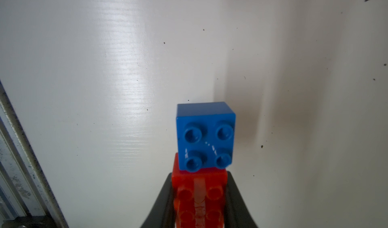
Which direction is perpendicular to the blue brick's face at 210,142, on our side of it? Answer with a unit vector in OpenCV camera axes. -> (0.05, 0.22, -0.97)
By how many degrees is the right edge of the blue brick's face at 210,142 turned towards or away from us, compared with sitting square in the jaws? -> Away by 4 degrees.
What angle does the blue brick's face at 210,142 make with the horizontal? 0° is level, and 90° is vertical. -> 12 degrees.
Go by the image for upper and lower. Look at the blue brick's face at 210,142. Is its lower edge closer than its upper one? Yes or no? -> No.
